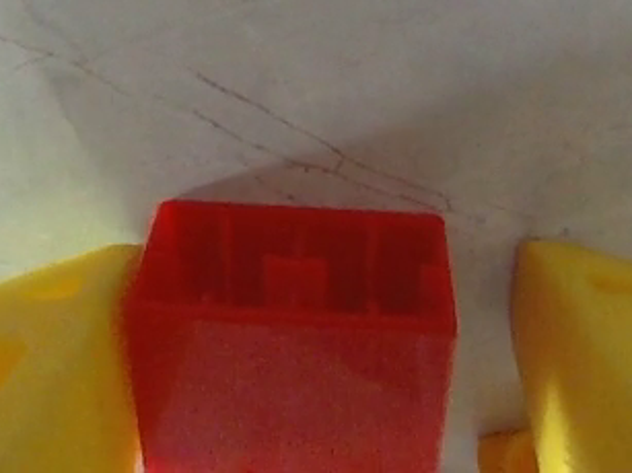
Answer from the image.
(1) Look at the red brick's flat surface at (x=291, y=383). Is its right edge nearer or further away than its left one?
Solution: nearer
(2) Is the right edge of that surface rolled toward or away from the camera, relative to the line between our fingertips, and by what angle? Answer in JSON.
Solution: {"direction": "toward", "degrees": 4}
